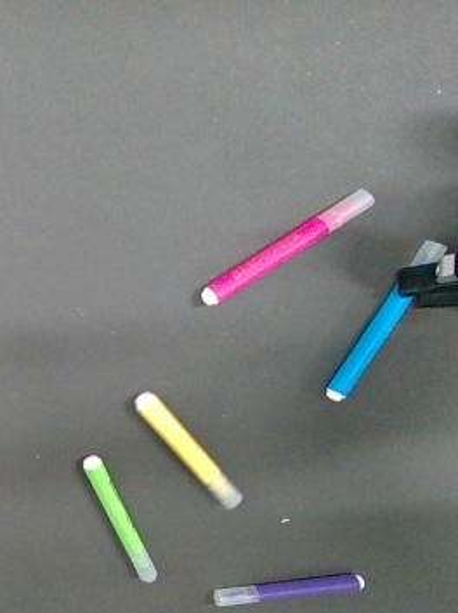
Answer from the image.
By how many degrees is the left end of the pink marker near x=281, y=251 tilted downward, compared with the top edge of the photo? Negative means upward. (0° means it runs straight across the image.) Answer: 32
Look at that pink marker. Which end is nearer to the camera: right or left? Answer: left
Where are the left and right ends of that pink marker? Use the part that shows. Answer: x=203, y=300 and x=371, y=194
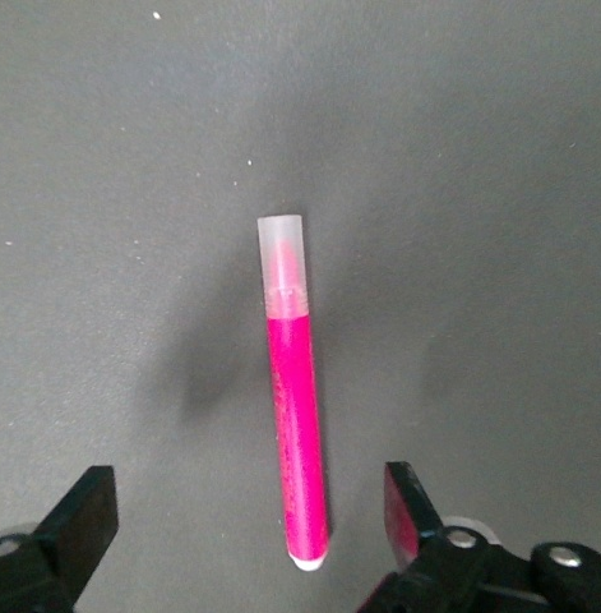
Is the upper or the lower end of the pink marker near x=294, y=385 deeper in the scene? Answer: lower
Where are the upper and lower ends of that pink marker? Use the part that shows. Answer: x=276, y=216 and x=314, y=570
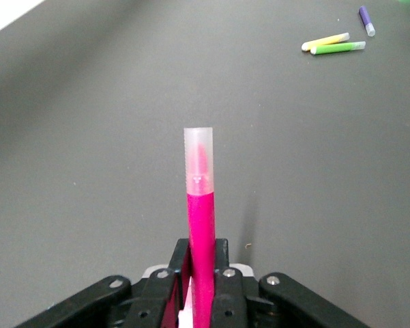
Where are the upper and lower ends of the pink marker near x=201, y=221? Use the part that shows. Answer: x=197, y=128 and x=205, y=327
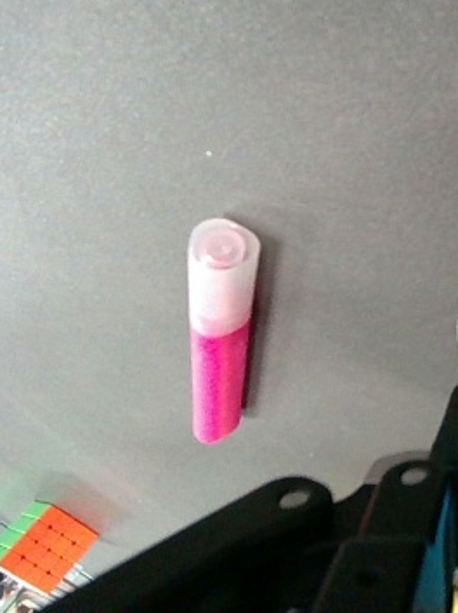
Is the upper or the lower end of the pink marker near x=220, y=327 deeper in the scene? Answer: lower
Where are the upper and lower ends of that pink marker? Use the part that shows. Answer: x=222, y=219 and x=218, y=441
